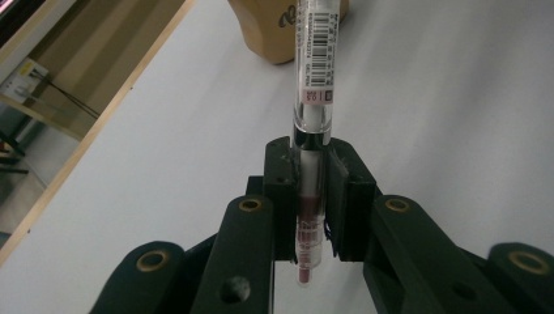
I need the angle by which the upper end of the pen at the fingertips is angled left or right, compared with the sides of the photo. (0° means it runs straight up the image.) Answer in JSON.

{"direction": "right", "degrees": 2}

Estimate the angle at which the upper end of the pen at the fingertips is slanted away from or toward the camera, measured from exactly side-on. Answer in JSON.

{"direction": "toward", "degrees": 22}

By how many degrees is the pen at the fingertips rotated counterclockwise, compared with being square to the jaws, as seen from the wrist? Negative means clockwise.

0

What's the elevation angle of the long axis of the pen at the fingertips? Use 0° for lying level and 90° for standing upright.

44°.

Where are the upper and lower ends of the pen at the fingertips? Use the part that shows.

(317,0) and (307,285)

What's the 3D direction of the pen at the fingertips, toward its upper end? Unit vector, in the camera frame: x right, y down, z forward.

[-0.01, -0.94, -0.34]

